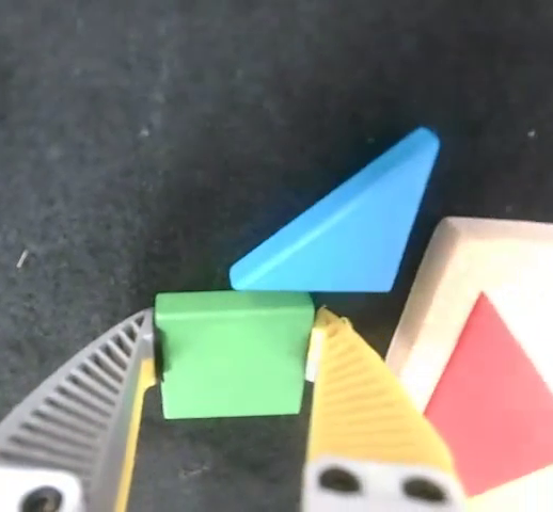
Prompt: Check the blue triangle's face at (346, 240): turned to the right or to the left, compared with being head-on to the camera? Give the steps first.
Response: Normal (right, down, forward): x=0.10, y=0.56, z=-0.82
Result: To the right.

